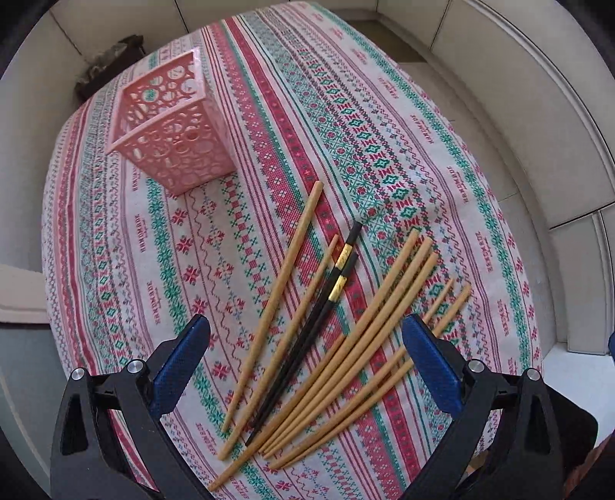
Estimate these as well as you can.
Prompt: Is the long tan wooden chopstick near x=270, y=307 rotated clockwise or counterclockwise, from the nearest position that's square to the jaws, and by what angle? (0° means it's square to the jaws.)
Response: 23 deg CW

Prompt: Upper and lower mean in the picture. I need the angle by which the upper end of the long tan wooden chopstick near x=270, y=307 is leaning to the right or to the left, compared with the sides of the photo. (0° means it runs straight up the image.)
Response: 21 deg right

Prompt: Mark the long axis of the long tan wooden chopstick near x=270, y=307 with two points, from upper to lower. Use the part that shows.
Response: x=321, y=181 and x=223, y=432

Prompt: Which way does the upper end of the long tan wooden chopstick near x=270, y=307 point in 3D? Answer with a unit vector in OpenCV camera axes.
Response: [0.36, -0.92, 0.14]

